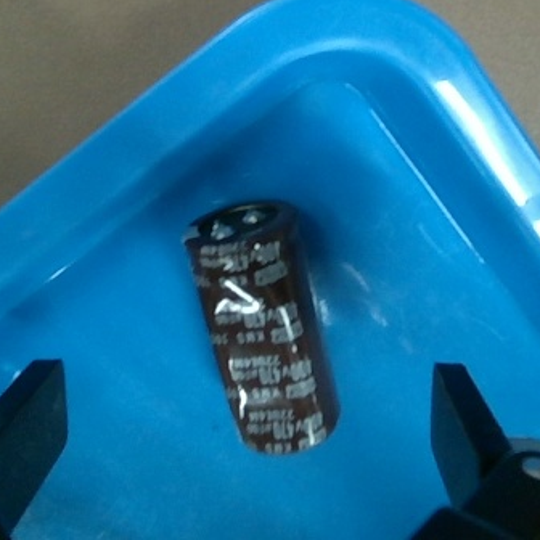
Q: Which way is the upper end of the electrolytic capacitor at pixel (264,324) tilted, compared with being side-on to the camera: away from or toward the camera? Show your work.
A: Ends: upper (233,206); lower (298,452)
Axis, lower to upper (right, down, forward): [-0.23, -0.89, -0.40]
Result: toward the camera
